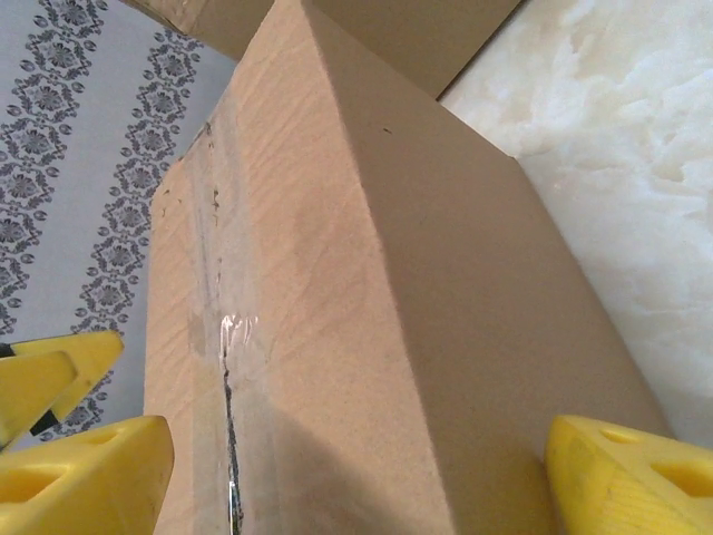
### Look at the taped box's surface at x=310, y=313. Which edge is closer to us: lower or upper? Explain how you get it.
Normal (right, down, forward): (-0.72, -0.21, -0.66)
Result: The lower edge

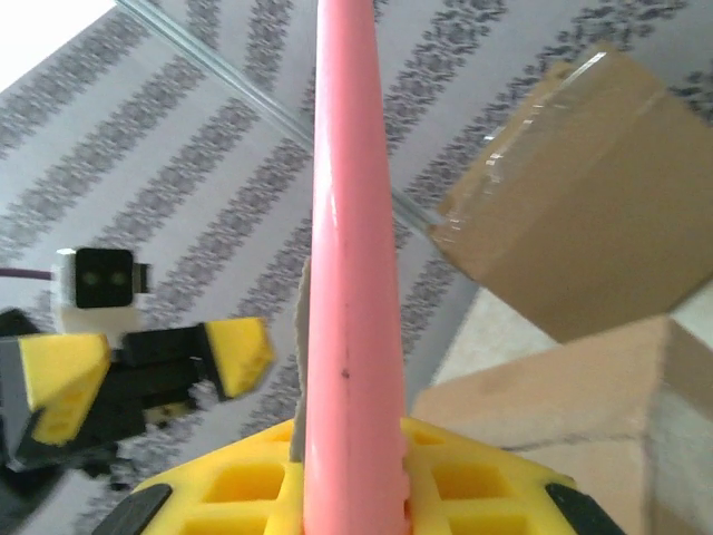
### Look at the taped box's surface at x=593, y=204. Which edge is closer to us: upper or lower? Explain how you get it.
Normal (right, down, forward): (-0.18, 0.36, -0.92)
Result: The upper edge

